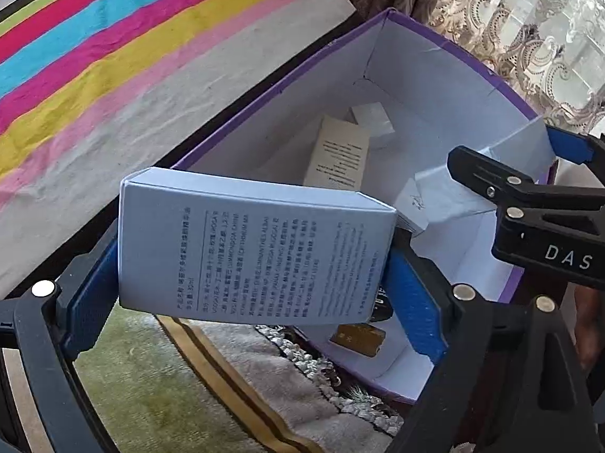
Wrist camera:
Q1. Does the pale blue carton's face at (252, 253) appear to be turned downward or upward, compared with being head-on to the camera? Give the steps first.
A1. Normal (right, down, forward): [0.24, 0.26, -0.94]
Result: down

